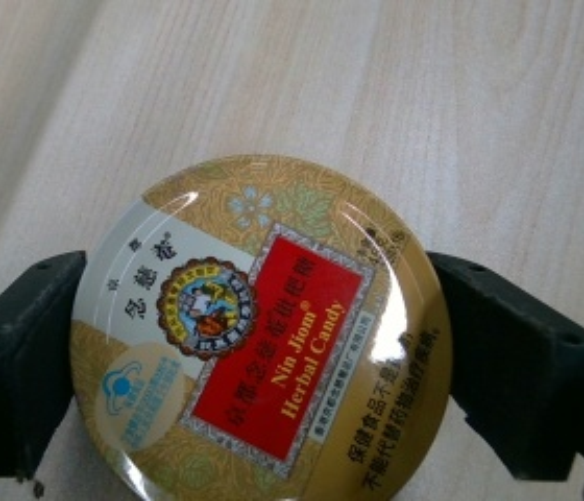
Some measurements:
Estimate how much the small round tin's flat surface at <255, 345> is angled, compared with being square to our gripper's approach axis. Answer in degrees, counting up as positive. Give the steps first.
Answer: Normal (right, down, forward): x=0.15, y=-0.16, z=-0.98
Fingers: x=-0.16, y=-0.30, z=0.94
Result: 27
